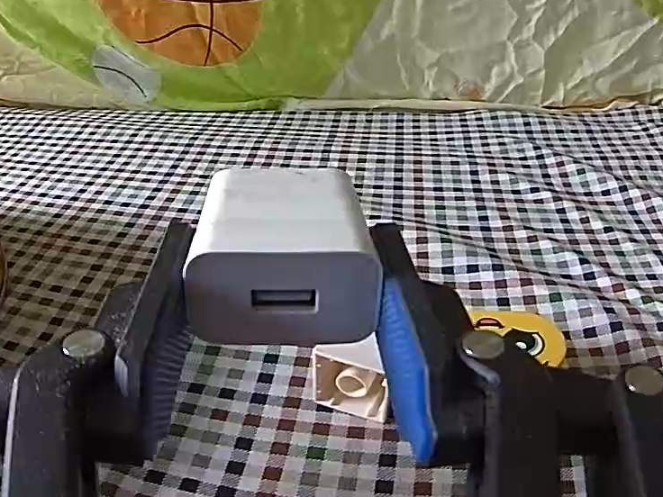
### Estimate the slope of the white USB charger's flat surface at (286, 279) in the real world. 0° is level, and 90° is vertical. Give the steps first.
Normal (right, down, forward): x=0.07, y=0.37, z=-0.92
Up: x=0.00, y=-0.82, z=-0.57
Result: 77°.

